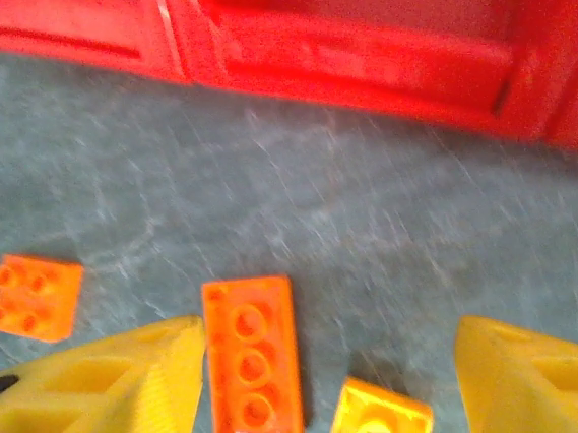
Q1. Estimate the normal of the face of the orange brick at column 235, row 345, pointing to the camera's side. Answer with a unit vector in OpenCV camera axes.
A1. x=-0.28, y=-0.01, z=-0.96

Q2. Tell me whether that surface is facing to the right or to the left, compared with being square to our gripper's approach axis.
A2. Left.

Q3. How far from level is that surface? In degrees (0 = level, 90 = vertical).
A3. 2 deg.

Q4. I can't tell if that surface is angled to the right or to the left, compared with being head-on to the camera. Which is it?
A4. Left.

